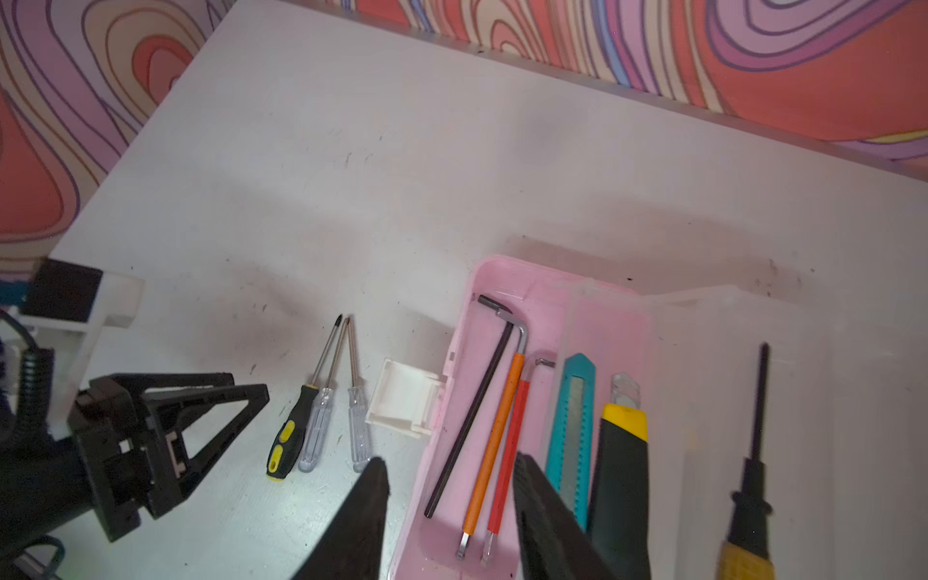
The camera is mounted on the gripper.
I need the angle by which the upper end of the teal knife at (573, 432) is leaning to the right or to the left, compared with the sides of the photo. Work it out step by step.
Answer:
Ends: upper (578, 353); lower (567, 524)
Result: 4 degrees to the right.
